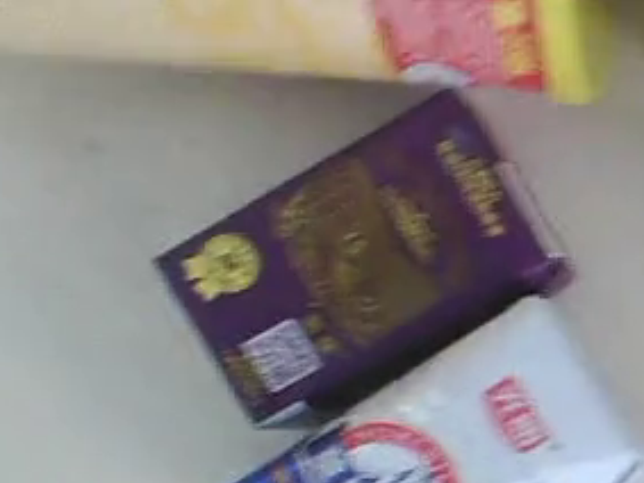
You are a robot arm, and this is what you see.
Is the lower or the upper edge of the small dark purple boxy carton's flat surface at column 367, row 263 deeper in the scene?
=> Upper
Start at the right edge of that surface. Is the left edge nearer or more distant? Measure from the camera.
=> More distant
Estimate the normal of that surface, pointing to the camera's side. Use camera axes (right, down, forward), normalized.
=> [-0.32, -0.15, -0.94]
